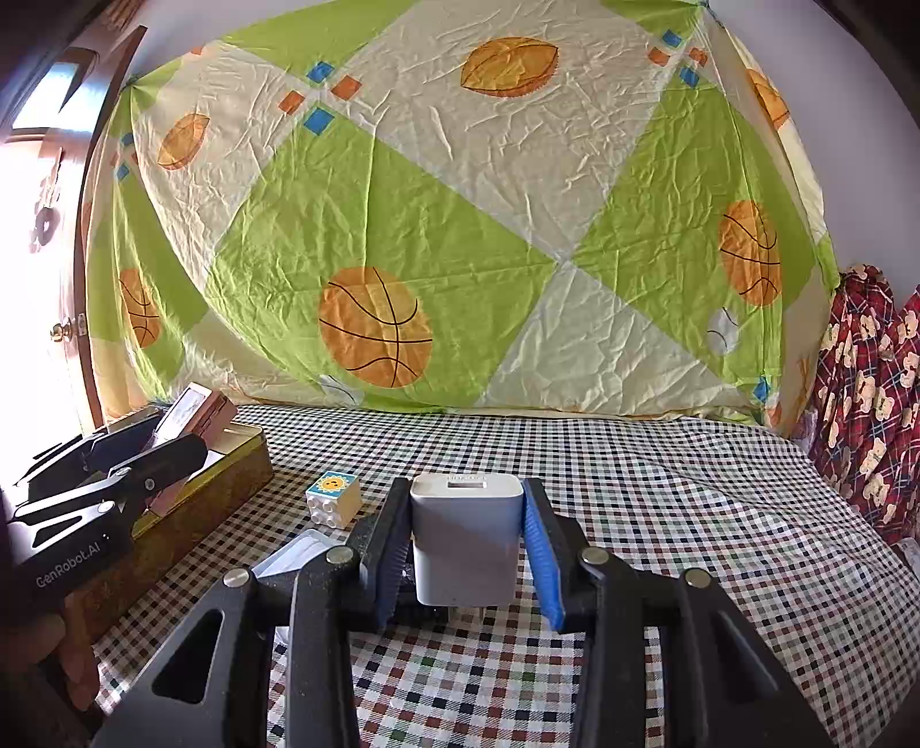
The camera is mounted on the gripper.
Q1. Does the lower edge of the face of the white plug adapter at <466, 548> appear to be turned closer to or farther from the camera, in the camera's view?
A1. Farther

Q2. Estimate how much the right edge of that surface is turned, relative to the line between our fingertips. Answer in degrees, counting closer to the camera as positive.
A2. 1

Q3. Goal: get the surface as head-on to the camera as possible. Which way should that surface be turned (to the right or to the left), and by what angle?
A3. 0°

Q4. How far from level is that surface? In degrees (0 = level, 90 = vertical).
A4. 80°

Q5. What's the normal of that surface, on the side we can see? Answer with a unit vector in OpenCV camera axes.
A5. x=-0.02, y=0.08, z=-1.00

